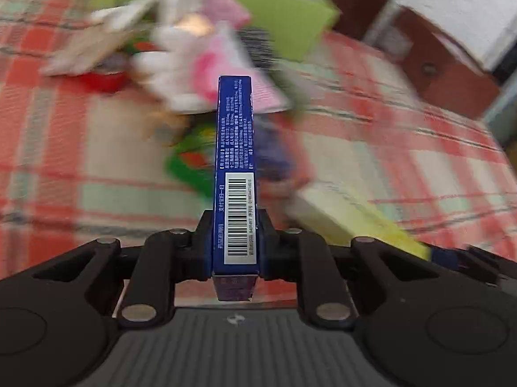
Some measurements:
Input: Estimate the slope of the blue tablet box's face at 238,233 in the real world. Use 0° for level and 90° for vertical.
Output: 23 degrees
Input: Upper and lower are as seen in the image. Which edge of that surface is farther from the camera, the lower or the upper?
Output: the upper edge
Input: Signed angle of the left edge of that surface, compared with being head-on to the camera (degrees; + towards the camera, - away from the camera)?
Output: 1
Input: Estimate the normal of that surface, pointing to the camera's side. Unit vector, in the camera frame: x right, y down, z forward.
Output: [0.06, -0.52, -0.85]
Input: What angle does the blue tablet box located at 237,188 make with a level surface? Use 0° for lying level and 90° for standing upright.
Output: 4 degrees
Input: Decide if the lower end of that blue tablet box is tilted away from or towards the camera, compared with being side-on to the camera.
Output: towards the camera
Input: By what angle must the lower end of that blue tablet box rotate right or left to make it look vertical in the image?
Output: turn it right by 2 degrees
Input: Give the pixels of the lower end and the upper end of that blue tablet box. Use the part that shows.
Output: 232,300 and 241,76
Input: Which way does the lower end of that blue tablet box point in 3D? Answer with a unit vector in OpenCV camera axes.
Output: [0.00, 0.88, -0.47]
